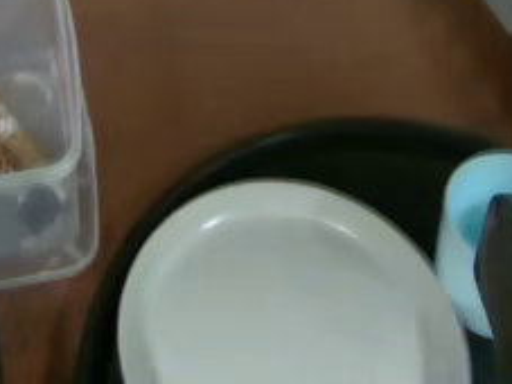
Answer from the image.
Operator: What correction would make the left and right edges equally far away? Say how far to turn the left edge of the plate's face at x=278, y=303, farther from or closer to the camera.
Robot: turn it farther from the camera by 7°
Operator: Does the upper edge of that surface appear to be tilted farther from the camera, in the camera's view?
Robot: yes
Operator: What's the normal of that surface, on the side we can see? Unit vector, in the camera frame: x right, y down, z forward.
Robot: x=0.08, y=-0.51, z=-0.85
